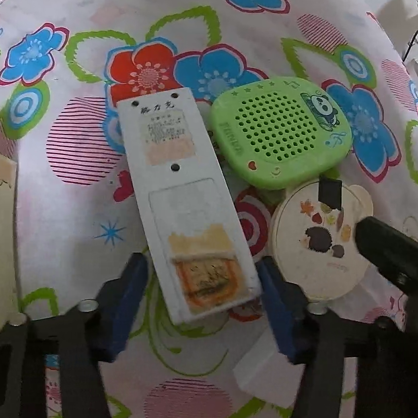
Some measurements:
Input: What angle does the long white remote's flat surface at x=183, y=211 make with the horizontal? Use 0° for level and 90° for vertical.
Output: 7 degrees
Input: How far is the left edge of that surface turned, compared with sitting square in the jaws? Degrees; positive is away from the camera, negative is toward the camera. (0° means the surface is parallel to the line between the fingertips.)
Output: -3
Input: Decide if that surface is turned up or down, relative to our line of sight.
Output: Up
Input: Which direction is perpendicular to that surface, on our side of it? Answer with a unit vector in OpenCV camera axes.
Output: x=0.11, y=-0.24, z=-0.96
